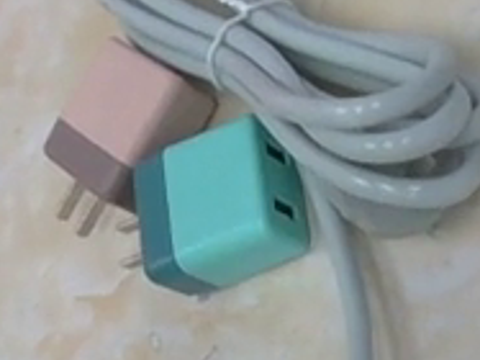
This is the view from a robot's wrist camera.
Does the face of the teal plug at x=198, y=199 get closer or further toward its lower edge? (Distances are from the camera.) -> Closer.
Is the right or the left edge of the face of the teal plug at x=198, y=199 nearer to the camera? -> Right.
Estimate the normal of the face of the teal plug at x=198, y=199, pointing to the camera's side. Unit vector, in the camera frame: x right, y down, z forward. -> [-0.56, -0.31, -0.77]
